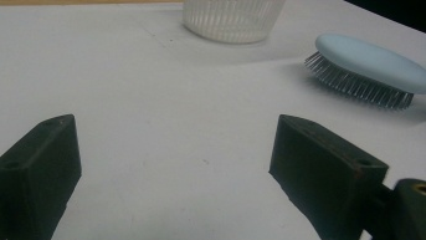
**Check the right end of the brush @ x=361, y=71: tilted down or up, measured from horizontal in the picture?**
Down

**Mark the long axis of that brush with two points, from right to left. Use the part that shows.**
x=421, y=96 and x=310, y=49

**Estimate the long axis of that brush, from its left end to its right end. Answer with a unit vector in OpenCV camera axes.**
[0.83, 0.51, -0.24]

